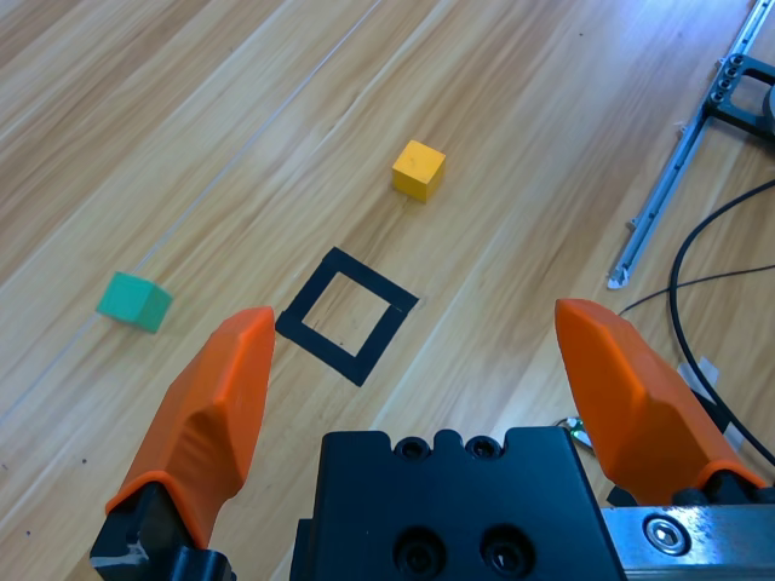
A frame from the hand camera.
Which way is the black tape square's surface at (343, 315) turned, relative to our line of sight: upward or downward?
upward
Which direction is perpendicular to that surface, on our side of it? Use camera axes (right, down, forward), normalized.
x=-0.02, y=-0.35, z=-0.94
